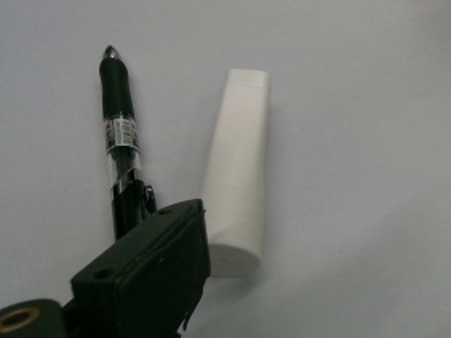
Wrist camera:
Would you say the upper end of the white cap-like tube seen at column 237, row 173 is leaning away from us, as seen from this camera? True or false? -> true
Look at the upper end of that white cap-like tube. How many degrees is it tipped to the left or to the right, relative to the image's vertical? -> right by 4 deg
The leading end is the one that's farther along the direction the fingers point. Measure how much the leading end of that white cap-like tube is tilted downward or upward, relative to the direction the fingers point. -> up by 38 deg
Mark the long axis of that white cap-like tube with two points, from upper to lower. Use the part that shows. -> column 245, row 68 and column 229, row 276
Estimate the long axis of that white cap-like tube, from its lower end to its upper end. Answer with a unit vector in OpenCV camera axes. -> (0.08, -0.78, 0.62)
